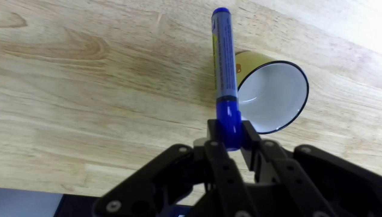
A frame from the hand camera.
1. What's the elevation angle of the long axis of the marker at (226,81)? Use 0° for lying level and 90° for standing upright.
42 deg
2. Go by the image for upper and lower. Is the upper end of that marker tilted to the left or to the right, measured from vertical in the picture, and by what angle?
5 deg to the left
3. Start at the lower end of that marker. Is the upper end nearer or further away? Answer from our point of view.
Further away
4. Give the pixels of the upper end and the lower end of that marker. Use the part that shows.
(219,7) and (232,150)
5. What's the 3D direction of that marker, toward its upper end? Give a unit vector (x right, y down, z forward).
(-0.04, -0.96, 0.28)
